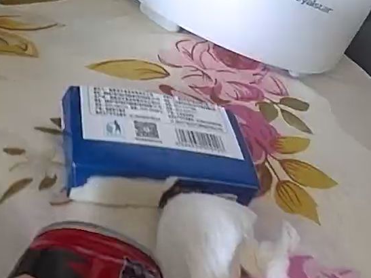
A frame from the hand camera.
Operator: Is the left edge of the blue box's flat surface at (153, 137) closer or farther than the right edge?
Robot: Closer
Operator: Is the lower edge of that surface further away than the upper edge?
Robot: No
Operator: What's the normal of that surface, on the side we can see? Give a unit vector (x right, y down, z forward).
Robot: x=0.33, y=-0.69, z=-0.64
